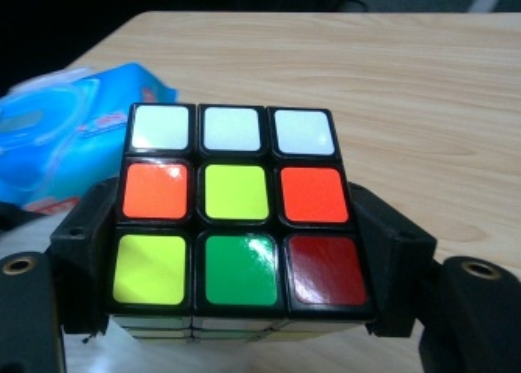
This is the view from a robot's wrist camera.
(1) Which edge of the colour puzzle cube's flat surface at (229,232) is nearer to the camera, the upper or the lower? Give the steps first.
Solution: Normal (right, down, forward): (0.18, -0.48, -0.86)
Result: Lower.
